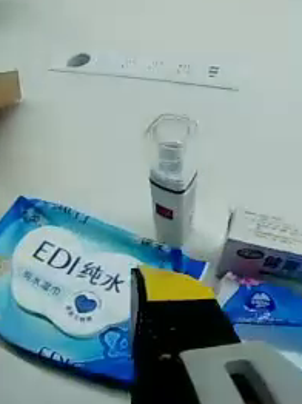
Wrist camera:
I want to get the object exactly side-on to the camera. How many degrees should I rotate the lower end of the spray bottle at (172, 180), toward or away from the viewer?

turn it toward the viewer by 46°

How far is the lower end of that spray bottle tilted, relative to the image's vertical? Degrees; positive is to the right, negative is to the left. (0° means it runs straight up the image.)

1

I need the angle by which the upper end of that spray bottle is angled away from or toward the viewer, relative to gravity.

away from the viewer by 8°

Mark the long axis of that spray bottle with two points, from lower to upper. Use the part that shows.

(171, 246) and (169, 114)

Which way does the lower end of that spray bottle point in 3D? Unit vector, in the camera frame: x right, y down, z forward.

x=0.06, y=0.67, z=0.74

